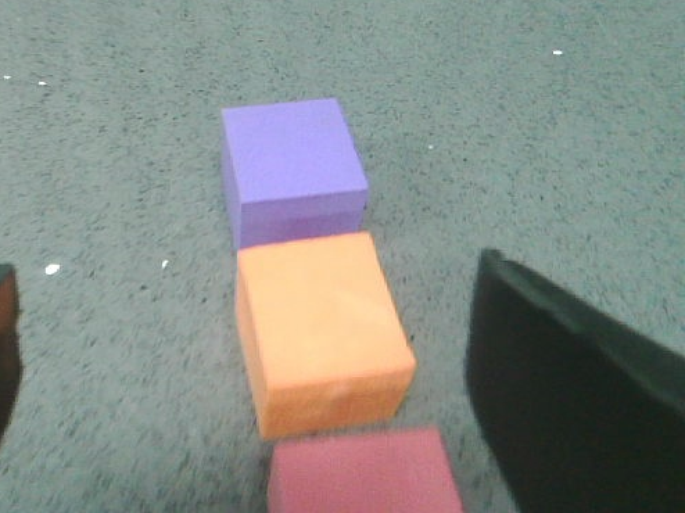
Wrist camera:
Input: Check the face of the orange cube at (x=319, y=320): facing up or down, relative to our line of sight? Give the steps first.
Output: Normal (right, down, forward): x=0.12, y=-0.54, z=-0.83
Result: up
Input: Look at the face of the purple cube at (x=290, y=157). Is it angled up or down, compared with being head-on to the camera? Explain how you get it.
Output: Normal (right, down, forward): x=0.13, y=-0.52, z=-0.84
Result: up
